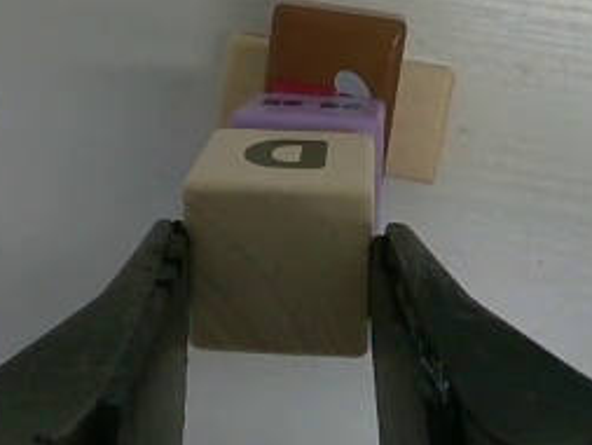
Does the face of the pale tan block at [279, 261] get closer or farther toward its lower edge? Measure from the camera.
Farther.
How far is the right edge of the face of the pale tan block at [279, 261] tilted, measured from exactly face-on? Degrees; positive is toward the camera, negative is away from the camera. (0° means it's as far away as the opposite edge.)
7
